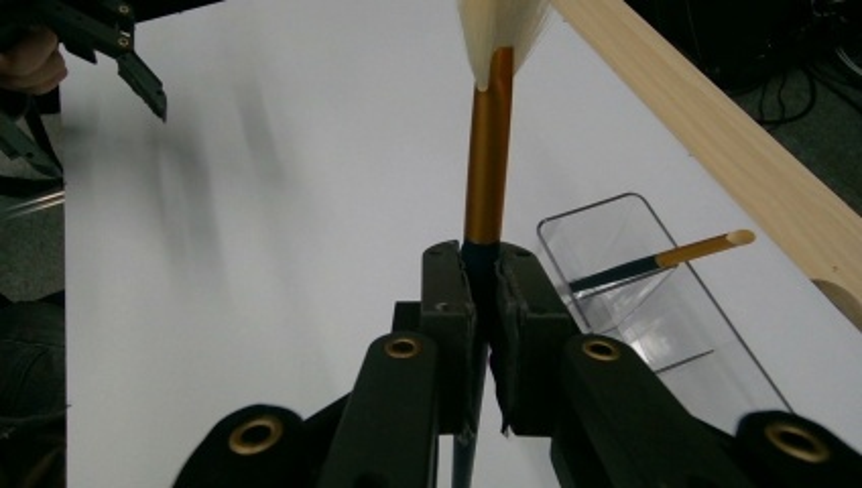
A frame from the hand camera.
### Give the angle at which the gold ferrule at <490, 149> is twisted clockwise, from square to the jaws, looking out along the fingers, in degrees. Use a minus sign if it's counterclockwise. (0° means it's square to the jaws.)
2

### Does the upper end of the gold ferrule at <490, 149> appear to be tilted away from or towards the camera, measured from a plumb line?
Away.

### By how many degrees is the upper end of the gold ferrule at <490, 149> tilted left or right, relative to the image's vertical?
5° right.

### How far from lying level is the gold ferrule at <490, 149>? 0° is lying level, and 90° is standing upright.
51°.

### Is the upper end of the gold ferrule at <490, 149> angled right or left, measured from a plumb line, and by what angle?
1° left.

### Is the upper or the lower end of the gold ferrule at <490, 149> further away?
Lower.

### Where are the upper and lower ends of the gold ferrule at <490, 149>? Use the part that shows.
<499, 47> and <481, 243>

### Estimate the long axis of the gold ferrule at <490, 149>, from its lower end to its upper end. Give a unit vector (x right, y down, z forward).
x=0.04, y=-0.92, z=-0.38

